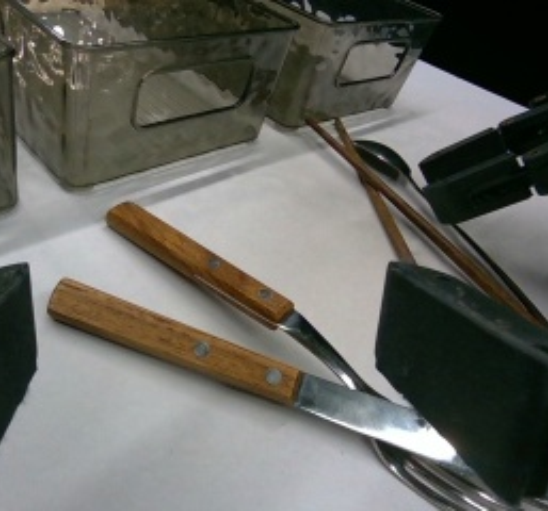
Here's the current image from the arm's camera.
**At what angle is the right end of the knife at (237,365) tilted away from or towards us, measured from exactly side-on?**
6 deg away

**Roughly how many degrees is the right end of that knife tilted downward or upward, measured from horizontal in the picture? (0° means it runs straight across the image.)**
21 deg down

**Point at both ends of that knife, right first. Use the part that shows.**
(459,451) and (52,294)

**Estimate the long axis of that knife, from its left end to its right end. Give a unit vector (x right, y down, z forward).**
[0.94, 0.34, 0.08]

